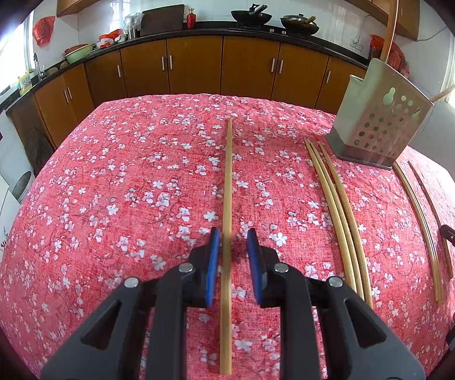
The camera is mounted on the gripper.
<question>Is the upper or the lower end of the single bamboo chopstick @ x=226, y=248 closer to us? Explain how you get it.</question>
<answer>Ends: upper x=230, y=117; lower x=225, y=375
Axis, lower to upper (right, down, forward): (0.02, -0.77, 0.63)
Result: the lower end</answer>
